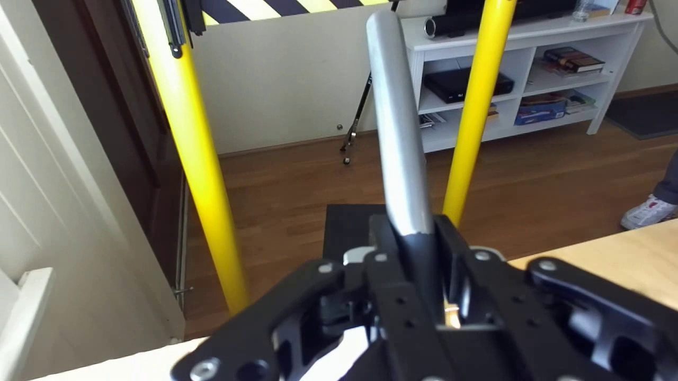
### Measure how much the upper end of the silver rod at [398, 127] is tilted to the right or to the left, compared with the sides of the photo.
Left by 8 deg.

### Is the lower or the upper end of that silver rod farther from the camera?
Upper.

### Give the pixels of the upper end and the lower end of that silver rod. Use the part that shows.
[382, 10] and [413, 235]

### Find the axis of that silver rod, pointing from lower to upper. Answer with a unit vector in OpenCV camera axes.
x=-0.09, y=-0.96, z=0.26

